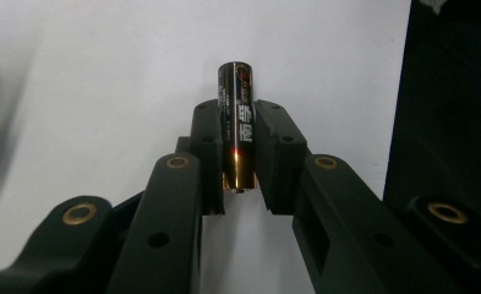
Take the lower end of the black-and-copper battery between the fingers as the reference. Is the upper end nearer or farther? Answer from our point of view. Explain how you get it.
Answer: Ends: upper (235, 62); lower (240, 191)
Axis, lower to upper (right, down, forward): (-0.04, -0.96, 0.28)
Result: farther
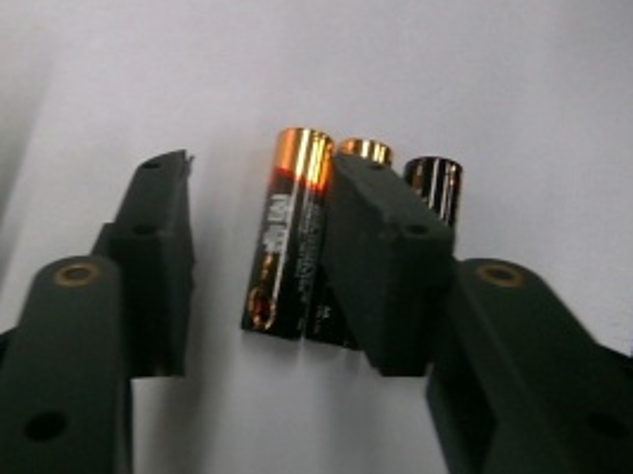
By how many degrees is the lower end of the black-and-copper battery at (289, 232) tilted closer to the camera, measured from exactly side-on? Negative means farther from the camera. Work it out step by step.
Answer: Ends: lower (272, 335); upper (306, 128)
Axis, upper to lower (right, down, forward): (-0.14, 0.97, -0.21)
Result: 12
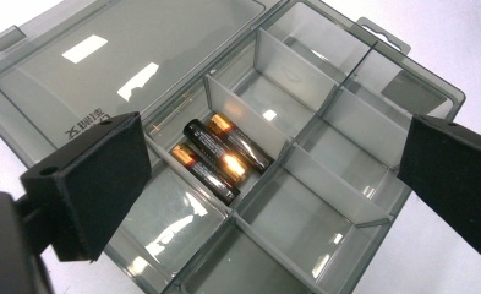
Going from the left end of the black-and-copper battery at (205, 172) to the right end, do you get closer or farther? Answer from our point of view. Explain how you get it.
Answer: Ends: right (234, 198); left (175, 146)
Axis, left to right (right, down, forward): (0.75, 0.64, -0.19)
Result: closer
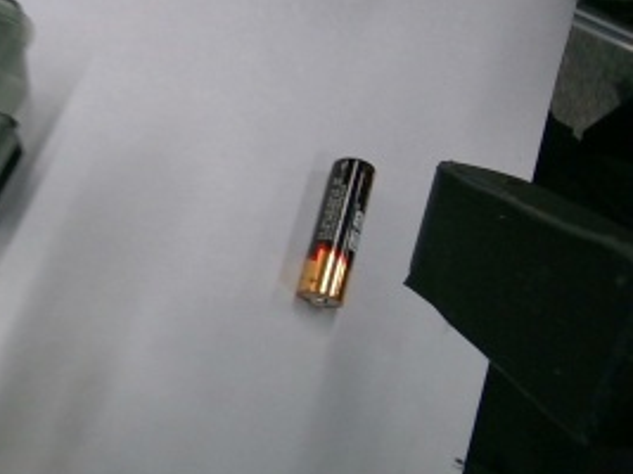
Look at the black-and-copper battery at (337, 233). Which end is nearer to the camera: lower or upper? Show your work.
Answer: Ends: upper (355, 158); lower (320, 306)
Axis, lower to upper (right, down, forward): (0.22, -0.91, 0.35)
Result: lower
